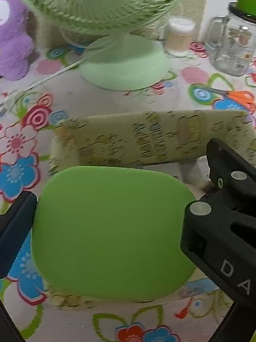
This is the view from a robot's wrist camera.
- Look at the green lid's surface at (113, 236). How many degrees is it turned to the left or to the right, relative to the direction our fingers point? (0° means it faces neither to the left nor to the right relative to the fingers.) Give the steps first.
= Normal (right, down, forward): x=0.07, y=-0.29, z=-0.96
Fingers: x=-0.06, y=-0.42, z=0.90
Result: 0°
